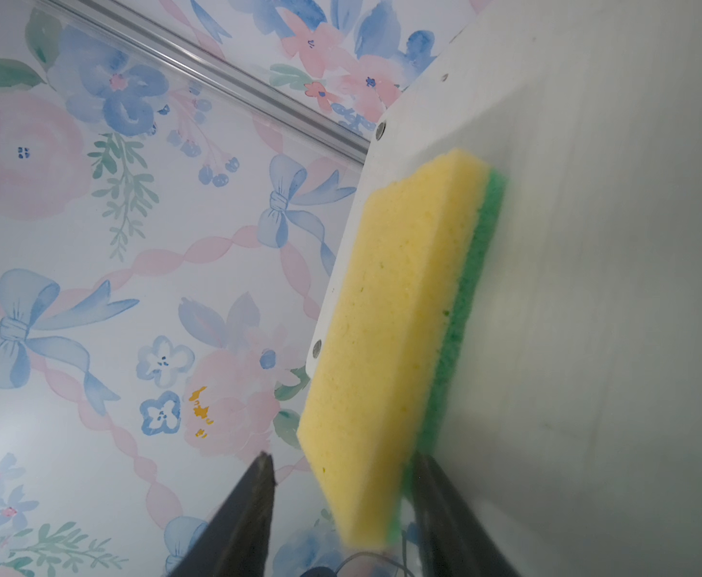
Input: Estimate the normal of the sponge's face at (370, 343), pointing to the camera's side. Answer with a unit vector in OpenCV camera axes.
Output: (-0.86, -0.30, -0.41)
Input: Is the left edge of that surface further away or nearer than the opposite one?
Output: further away
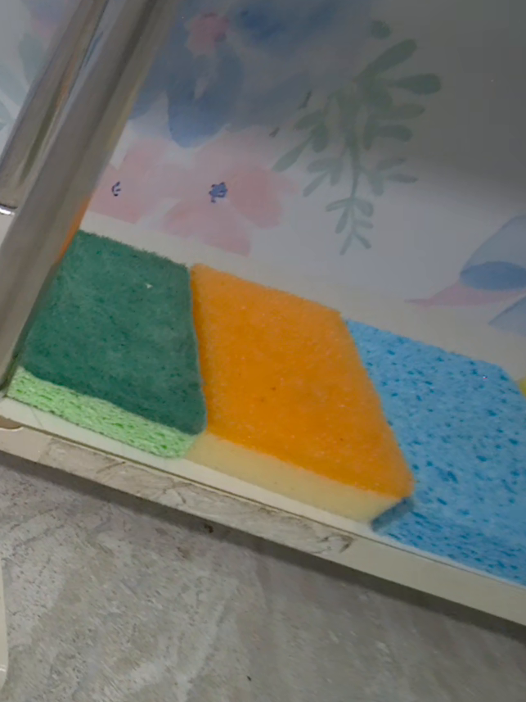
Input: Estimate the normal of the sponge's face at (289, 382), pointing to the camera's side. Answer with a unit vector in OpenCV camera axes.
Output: (0.55, -0.72, -0.42)
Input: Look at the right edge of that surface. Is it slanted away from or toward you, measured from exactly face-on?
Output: away from me
